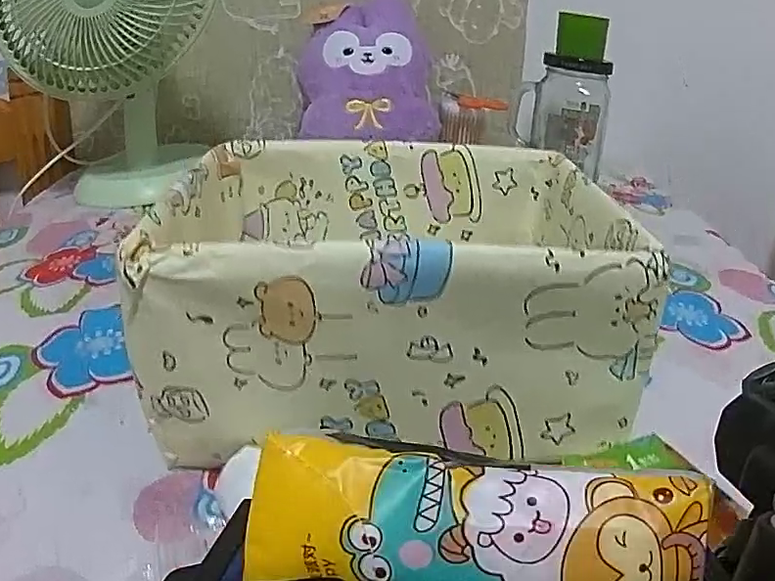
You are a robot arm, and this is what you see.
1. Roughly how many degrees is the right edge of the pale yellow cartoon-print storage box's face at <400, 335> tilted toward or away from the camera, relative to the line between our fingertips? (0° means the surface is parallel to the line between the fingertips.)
away from the camera by 8 deg
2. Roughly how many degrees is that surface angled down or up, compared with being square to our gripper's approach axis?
down by 18 deg
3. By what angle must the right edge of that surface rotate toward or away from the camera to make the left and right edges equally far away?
turn it toward the camera by 5 deg
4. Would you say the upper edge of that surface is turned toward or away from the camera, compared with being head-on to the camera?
toward the camera
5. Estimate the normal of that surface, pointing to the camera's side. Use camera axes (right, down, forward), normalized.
[0.05, 0.46, -0.89]
